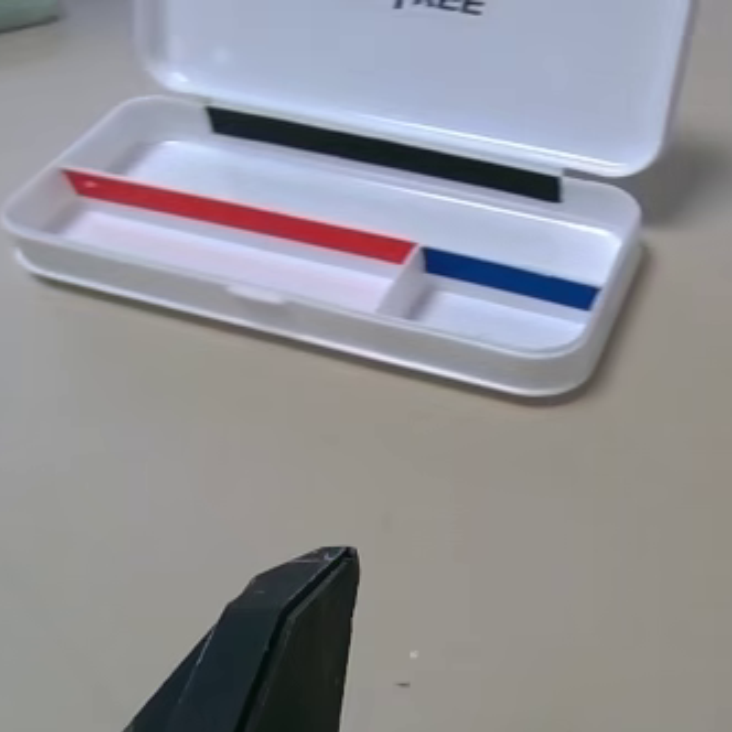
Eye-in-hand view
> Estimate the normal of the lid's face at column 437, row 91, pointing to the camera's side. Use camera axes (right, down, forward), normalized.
[-0.41, 0.17, -0.89]
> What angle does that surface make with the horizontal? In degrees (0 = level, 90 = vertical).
57°.
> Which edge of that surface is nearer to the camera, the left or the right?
The right edge.
